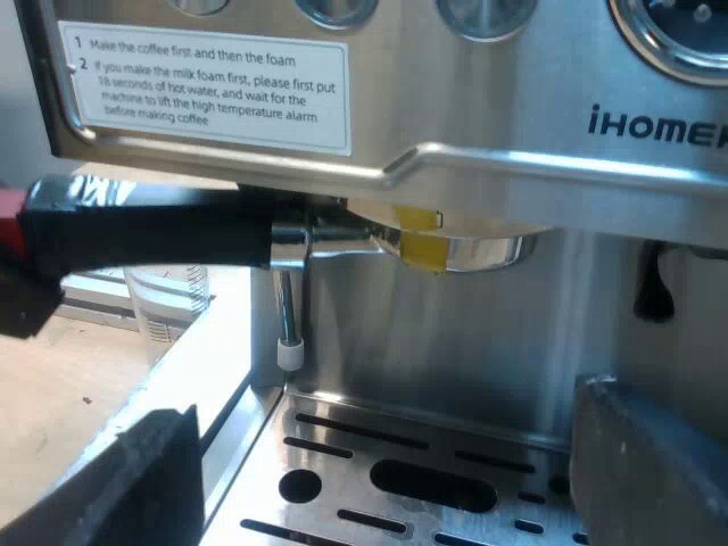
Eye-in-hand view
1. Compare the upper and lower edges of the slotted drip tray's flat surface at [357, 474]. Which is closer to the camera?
The lower edge.
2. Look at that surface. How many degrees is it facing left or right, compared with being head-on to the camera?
Right by 1°.
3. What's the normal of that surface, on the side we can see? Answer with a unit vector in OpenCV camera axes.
(0.02, -0.84, -0.54)
